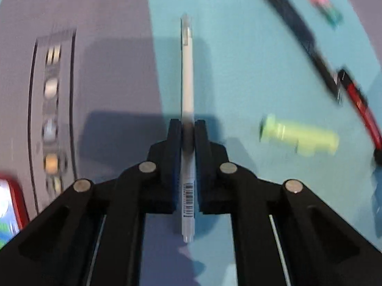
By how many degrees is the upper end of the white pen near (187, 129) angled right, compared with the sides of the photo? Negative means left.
0
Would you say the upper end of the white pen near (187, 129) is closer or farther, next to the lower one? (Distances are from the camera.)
farther
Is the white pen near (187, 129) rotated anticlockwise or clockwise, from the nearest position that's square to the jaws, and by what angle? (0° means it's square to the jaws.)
0°
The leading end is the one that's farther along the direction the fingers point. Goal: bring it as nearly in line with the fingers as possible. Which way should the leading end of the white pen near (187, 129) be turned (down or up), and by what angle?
turn it 49° down
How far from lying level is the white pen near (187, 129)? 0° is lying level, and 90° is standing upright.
2°
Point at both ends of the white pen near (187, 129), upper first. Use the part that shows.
(188, 14) and (188, 242)
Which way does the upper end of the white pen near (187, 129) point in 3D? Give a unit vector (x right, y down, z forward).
x=0.00, y=-0.99, z=0.11
